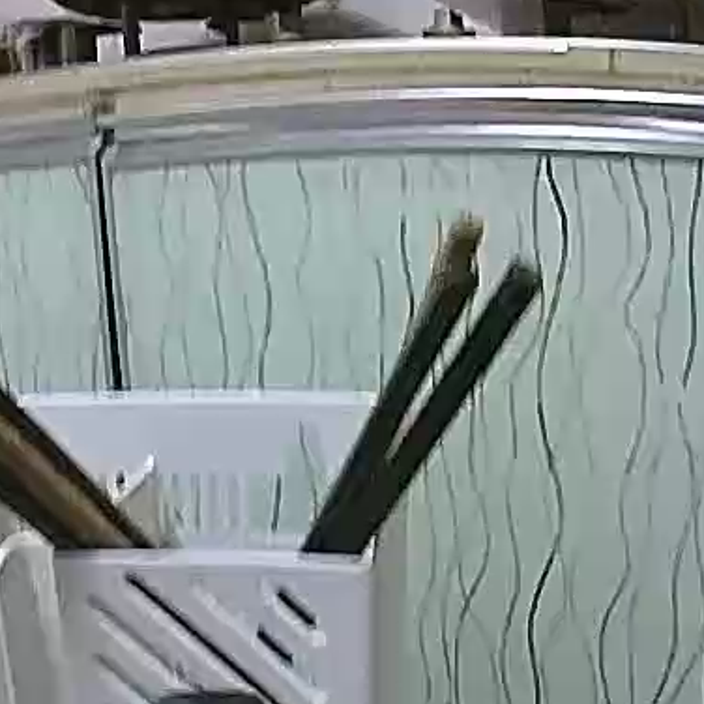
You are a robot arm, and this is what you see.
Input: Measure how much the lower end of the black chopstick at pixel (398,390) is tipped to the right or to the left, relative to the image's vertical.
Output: to the left by 27 degrees
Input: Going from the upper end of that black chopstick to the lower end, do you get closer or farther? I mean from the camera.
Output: farther
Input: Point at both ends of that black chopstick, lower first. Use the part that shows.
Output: (314,557) and (482,223)
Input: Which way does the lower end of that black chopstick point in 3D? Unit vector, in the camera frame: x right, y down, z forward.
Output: x=-0.33, y=0.74, z=0.59
